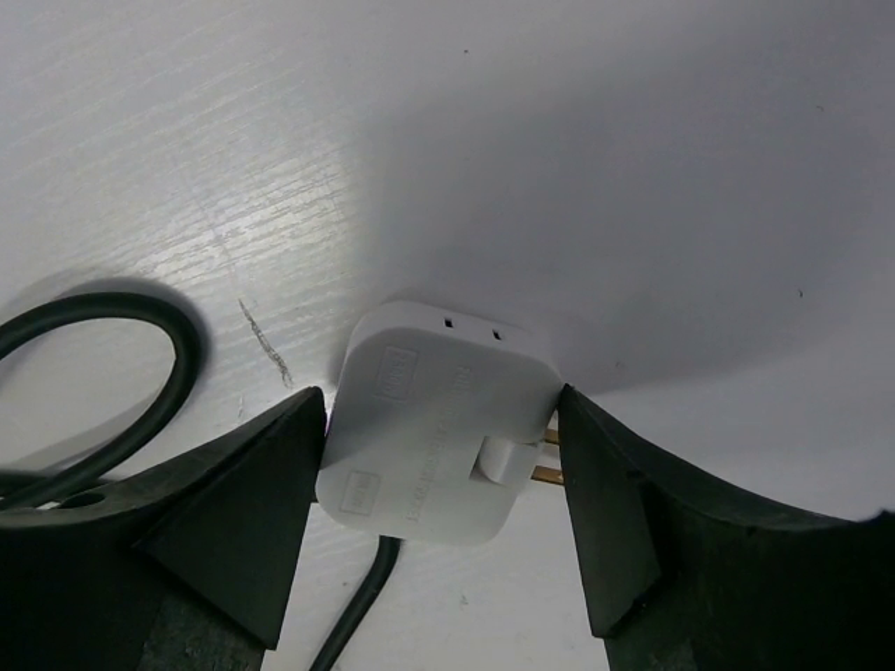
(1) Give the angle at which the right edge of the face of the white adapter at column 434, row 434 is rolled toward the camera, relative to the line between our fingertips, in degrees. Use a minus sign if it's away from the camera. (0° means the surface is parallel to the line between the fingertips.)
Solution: -7
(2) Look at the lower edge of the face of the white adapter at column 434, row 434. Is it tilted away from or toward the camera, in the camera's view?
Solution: Away from the camera.
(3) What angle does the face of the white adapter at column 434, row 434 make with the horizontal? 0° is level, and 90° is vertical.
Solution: 9°.
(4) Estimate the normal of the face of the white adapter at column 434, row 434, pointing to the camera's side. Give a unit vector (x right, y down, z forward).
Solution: (0.09, 0.34, -0.94)
